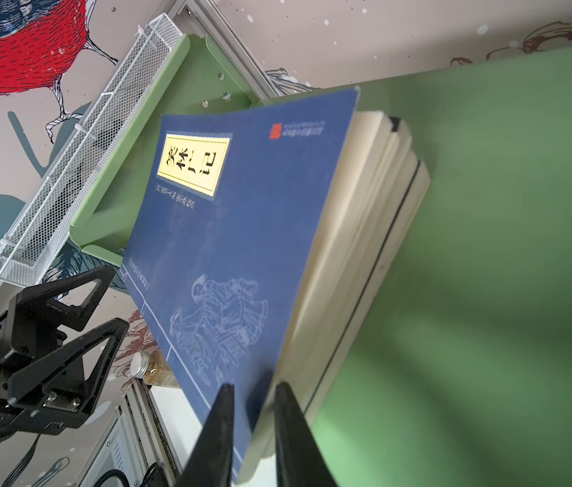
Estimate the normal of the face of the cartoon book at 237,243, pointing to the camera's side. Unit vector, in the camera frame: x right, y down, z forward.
x=-0.68, y=-0.19, z=-0.71
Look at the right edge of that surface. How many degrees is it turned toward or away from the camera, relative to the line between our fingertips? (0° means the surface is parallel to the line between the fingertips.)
toward by 50°
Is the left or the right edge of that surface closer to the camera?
right
